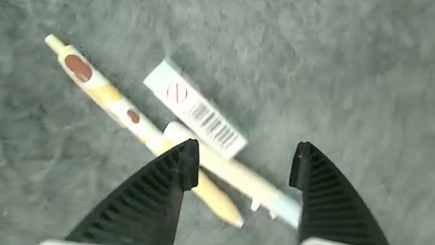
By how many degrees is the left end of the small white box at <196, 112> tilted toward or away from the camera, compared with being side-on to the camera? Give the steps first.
Ends: left <152, 71>; right <239, 152>
Axis, right to left (right, down, forward): x=-0.72, y=-0.68, z=-0.13
Result: 3 degrees toward
